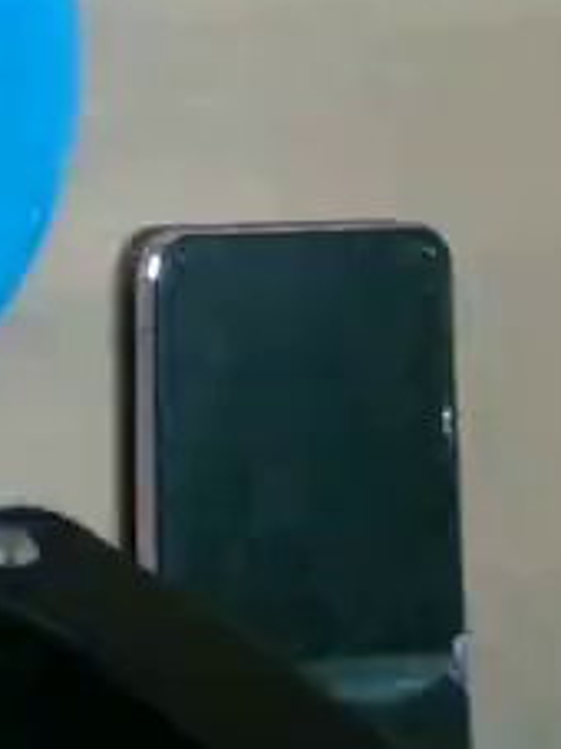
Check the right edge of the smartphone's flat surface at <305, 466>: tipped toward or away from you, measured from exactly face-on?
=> Away.
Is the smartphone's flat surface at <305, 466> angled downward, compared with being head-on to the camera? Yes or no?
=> Yes.
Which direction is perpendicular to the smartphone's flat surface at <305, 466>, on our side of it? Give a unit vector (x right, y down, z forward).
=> x=0.66, y=0.15, z=-0.73
